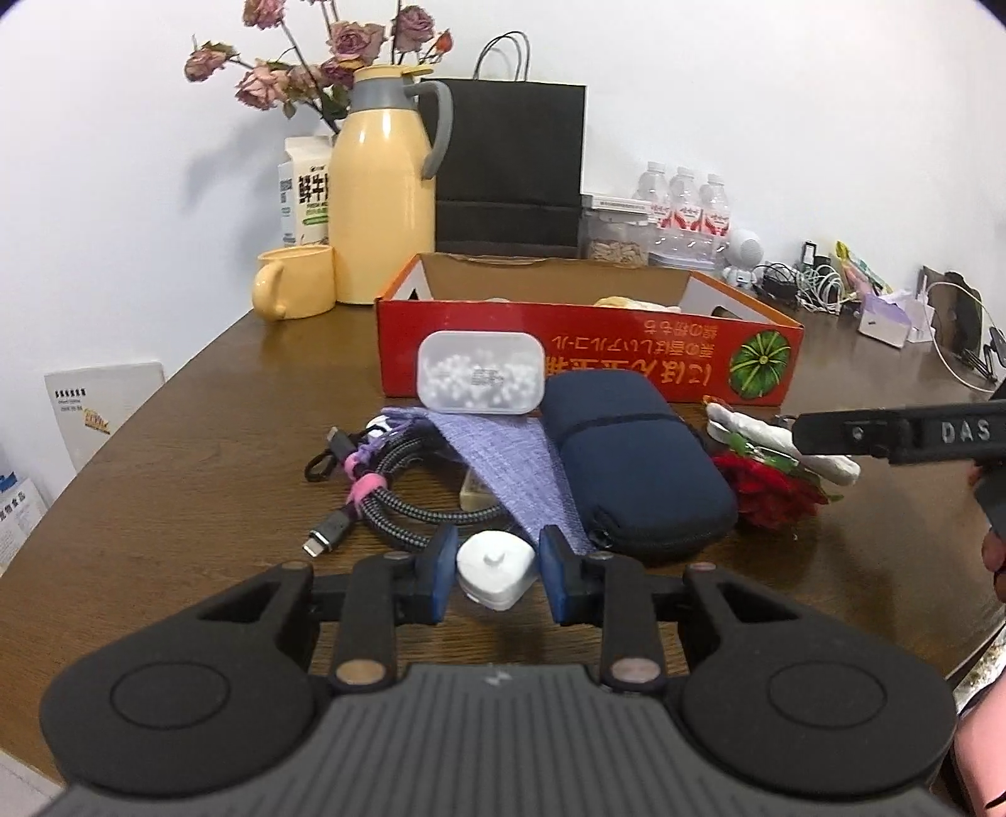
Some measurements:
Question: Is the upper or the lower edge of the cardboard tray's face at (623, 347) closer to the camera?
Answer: the upper edge

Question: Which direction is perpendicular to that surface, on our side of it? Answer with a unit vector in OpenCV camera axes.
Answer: (0.04, 0.49, -0.87)

